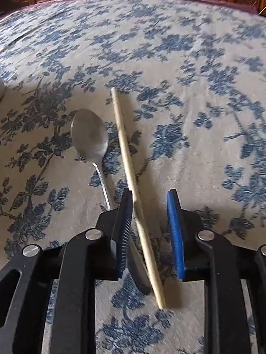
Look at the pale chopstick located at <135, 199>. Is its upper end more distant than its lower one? Yes
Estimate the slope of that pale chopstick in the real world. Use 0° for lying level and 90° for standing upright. 0 degrees
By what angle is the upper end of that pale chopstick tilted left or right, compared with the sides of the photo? 13 degrees left
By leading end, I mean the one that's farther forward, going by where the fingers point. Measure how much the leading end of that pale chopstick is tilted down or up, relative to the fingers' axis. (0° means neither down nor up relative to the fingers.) 39 degrees up
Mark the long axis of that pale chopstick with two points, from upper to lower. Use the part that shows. <113, 88> and <163, 308>
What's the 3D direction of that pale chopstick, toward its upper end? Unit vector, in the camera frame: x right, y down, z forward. (-0.19, -0.86, 0.47)
